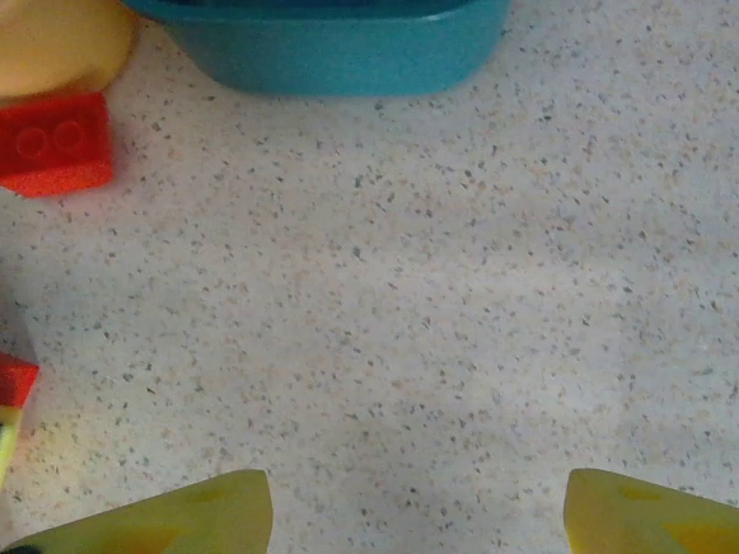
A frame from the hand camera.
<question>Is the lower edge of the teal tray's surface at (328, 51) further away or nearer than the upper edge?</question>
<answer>Further away</answer>
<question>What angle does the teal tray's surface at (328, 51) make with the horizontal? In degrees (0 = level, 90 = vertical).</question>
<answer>79 degrees</answer>
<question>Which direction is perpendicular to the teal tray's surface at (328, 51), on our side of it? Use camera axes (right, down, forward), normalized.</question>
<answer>[-0.02, 1.00, -0.03]</answer>
